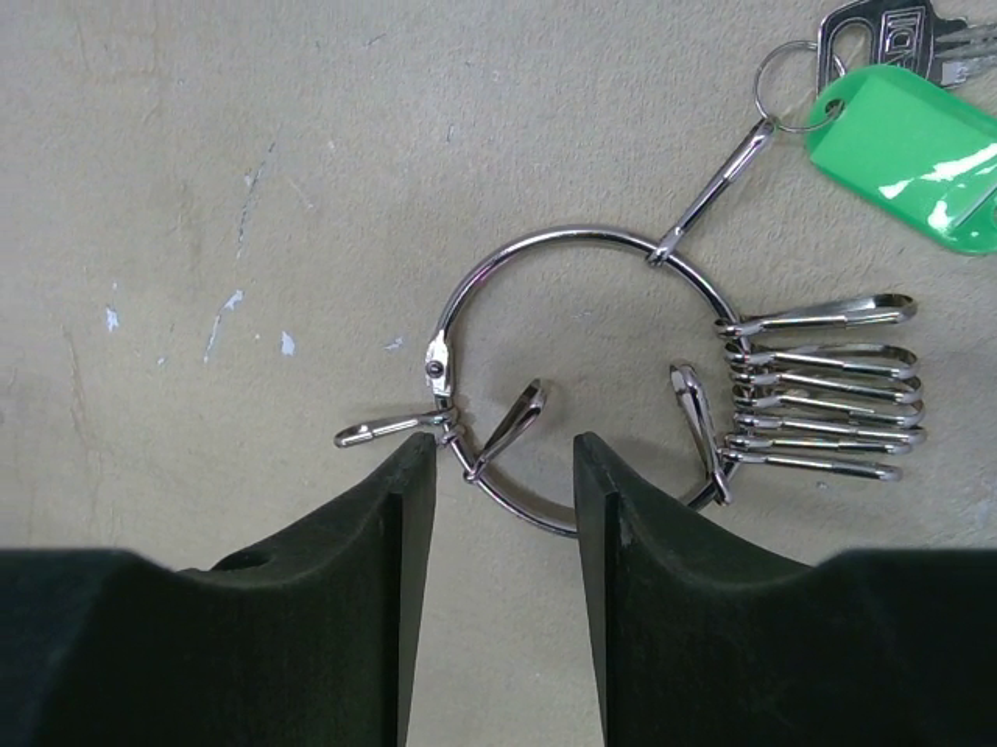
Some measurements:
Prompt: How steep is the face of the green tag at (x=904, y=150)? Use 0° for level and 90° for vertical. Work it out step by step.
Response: Normal (right, down, forward): x=-0.40, y=0.37, z=-0.84
Up: x=-0.33, y=0.30, z=-0.90
Result: 7°.

